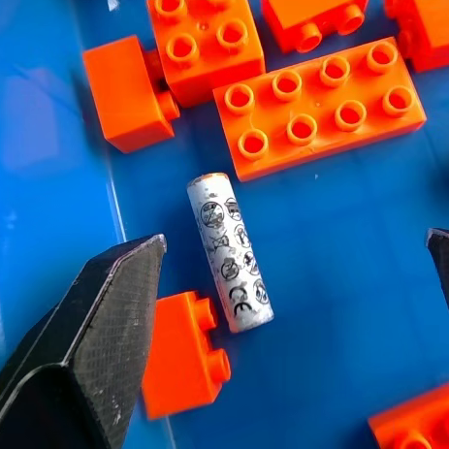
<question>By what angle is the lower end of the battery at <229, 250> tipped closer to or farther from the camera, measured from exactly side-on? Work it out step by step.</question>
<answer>Ends: lower <253, 328>; upper <205, 175>
Axis, upper to lower (right, down, forward): x=0.29, y=0.94, z=-0.19
Result: Closer by 7 degrees.</answer>
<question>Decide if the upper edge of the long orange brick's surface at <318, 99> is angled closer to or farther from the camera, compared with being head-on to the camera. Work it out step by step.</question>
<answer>Normal (right, down, forward): x=-0.14, y=-0.09, z=-0.99
Result: Farther.</answer>
